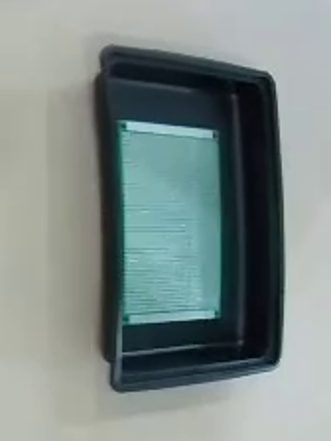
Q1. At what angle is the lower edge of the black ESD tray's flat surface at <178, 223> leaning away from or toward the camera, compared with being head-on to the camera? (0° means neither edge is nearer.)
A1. Away by 1°

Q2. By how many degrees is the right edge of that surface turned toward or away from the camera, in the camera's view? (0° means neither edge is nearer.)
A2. Away by 39°

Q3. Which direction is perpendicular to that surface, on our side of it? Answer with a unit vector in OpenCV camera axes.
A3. x=0.61, y=0.01, z=-0.79

